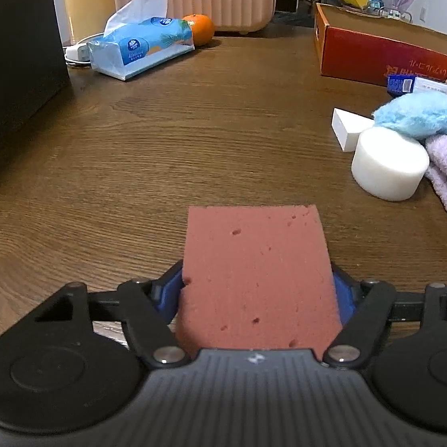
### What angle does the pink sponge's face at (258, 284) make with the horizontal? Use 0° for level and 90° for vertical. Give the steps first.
Normal (right, down, forward): (-0.05, -0.64, -0.76)
Up: (-0.04, -0.63, -0.78)
Result: 1°

